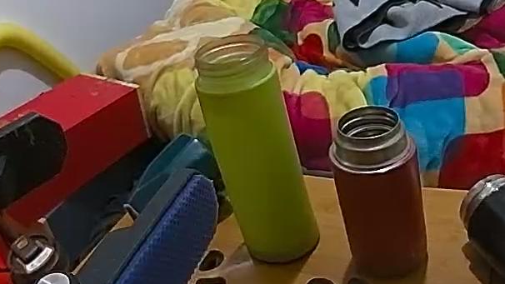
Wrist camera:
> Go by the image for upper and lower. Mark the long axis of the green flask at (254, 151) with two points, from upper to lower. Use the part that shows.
(227, 36) and (287, 263)
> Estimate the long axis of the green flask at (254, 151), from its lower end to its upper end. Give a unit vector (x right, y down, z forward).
[-0.21, -0.85, -0.48]
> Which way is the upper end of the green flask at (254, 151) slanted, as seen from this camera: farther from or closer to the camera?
closer to the camera
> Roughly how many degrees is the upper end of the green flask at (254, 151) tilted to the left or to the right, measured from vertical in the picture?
to the left by 15°
